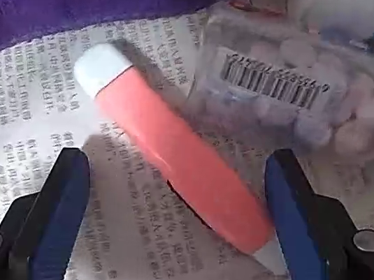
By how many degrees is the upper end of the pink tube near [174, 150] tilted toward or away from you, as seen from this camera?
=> 7 degrees away
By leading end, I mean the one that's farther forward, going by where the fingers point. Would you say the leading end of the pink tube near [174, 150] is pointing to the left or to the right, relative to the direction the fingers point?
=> Left
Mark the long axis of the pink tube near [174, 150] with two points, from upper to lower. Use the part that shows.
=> [84, 51] and [267, 245]
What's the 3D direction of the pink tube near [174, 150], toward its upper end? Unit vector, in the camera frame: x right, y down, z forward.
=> (-0.68, -0.72, 0.11)
